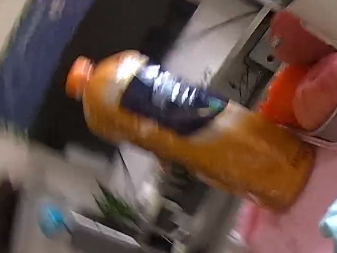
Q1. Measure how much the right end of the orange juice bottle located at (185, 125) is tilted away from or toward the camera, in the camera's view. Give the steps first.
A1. Ends: right (304, 187); left (70, 69)
Axis, left to right (right, down, forward): x=0.89, y=0.46, z=-0.10
Result: Toward by 4 degrees.

